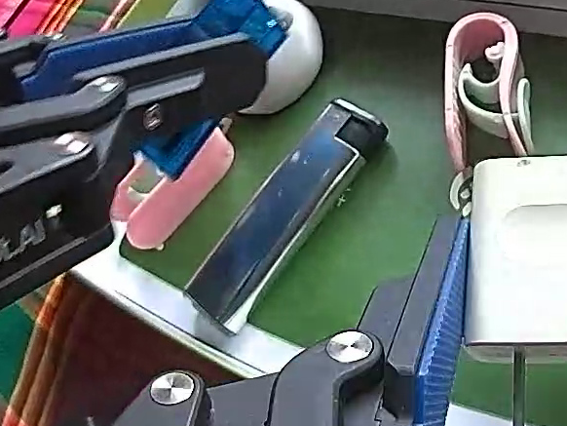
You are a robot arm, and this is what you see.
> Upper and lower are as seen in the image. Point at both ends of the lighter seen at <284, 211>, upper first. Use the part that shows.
<366, 108> and <206, 316>
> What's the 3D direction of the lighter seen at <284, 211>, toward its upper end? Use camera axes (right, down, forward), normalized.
(0.62, -0.78, 0.07)
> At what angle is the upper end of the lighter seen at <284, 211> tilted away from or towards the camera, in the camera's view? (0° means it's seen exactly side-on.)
4° away
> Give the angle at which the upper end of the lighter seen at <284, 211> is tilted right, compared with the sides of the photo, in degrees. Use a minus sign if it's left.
38
